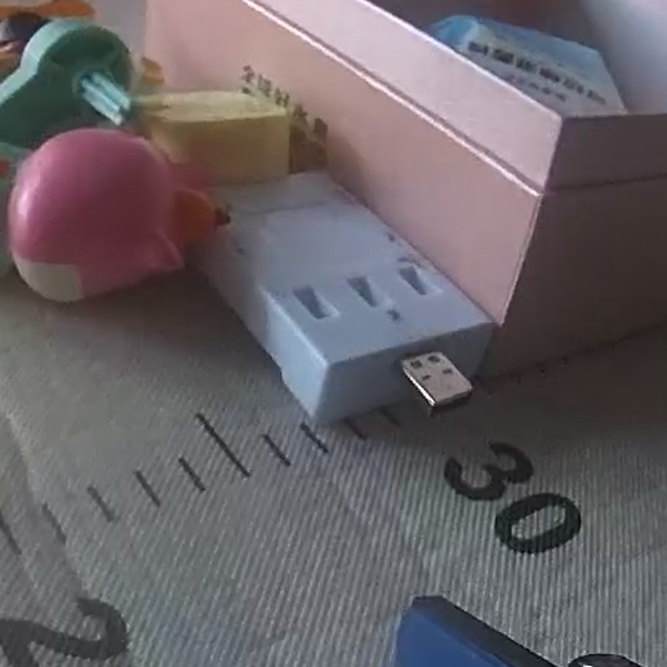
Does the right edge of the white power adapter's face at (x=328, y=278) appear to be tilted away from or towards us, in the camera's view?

away from us

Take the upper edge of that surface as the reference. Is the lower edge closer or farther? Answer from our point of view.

closer

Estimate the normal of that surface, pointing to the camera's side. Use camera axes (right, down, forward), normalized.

[0.18, -0.77, -0.61]

